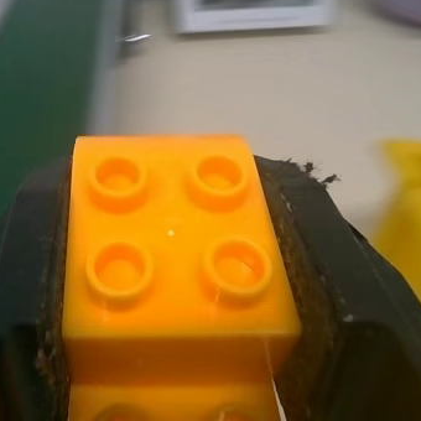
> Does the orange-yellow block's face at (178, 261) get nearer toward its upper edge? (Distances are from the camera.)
No
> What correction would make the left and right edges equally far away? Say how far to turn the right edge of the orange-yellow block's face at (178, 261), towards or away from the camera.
Turn it 4° towards the camera
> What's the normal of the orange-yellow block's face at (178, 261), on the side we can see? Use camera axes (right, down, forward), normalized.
(0.11, -0.58, -0.81)
